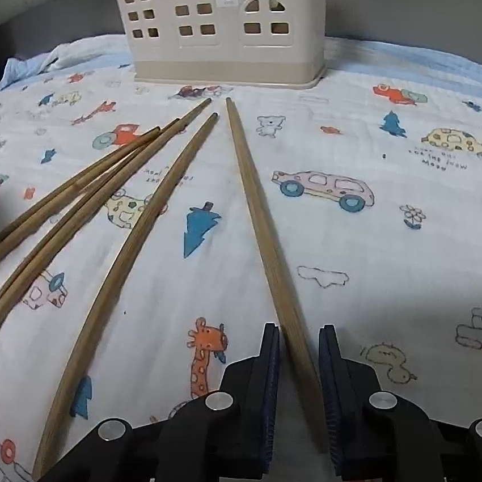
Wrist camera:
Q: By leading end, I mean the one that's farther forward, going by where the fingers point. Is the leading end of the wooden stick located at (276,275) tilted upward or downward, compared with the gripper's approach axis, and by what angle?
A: Up by 36 degrees.
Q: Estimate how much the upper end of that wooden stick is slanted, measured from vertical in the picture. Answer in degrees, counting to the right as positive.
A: -16
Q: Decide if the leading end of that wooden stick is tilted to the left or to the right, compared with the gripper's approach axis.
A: Left.
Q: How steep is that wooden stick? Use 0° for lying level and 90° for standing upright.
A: 1 degree.
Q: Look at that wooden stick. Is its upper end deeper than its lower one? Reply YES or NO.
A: YES
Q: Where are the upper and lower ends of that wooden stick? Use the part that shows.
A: (229,97) and (329,450)
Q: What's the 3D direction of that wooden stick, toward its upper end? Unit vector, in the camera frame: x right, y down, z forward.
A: (-0.16, -0.74, 0.65)
